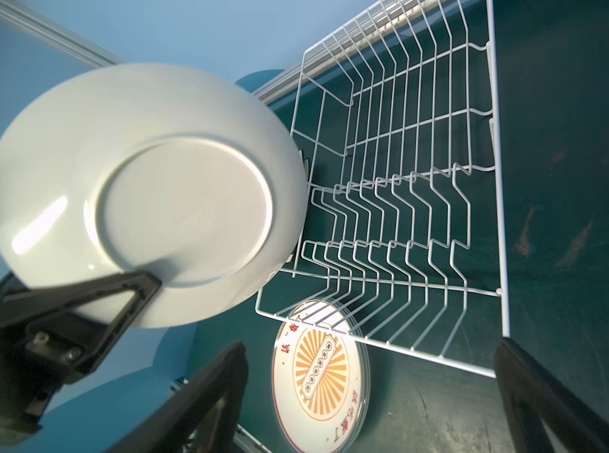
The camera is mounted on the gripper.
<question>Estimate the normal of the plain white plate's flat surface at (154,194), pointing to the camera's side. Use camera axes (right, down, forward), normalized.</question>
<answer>[0.26, 0.24, -0.93]</answer>
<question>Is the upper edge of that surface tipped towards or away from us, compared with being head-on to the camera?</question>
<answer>towards</answer>
